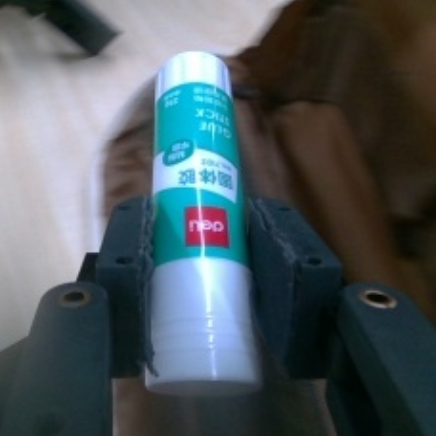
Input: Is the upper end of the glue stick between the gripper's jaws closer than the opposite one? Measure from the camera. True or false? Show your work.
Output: Ends: upper 197,51; lower 197,395
Axis, lower to upper (right, down, forward): [-0.03, -0.86, 0.51]
Result: false
